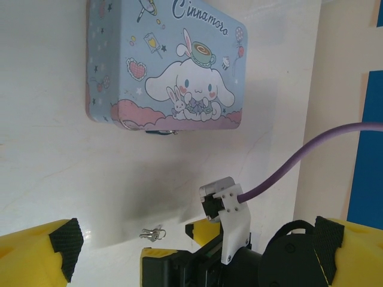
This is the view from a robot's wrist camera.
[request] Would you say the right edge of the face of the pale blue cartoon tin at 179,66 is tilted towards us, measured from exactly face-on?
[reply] No
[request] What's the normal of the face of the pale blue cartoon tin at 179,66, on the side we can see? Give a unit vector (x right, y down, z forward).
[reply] [0.70, 0.14, -0.70]
